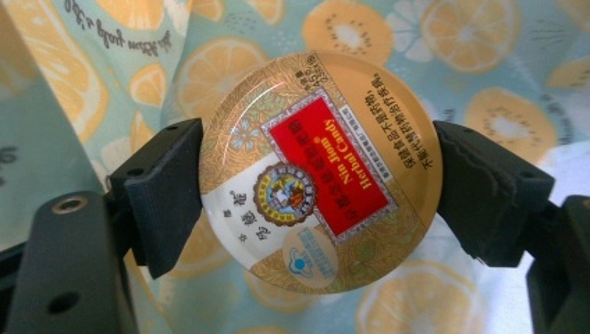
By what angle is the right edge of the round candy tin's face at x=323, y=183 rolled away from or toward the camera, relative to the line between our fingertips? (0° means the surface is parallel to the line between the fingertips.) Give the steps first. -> Normal (right, down, forward): x=-0.01, y=0.02, z=-1.00
Line between the fingertips: x=1.00, y=0.00, z=0.00
Result: 1 degree toward the camera
